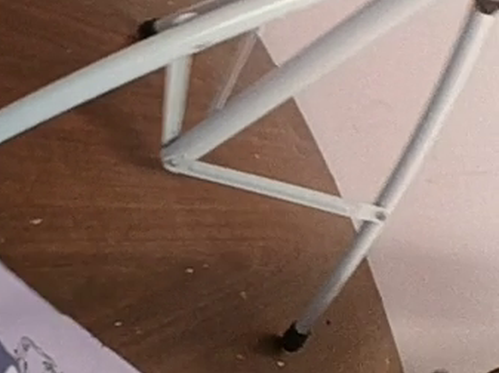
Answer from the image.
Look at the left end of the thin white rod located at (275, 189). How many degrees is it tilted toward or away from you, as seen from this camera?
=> toward by 3 degrees
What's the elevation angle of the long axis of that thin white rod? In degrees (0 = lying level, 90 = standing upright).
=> 42 degrees
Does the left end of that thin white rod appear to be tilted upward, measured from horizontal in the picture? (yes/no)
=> yes
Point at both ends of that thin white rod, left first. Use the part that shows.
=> (169, 162) and (382, 218)
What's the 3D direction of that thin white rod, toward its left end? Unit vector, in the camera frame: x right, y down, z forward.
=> [-0.97, -0.23, 0.00]
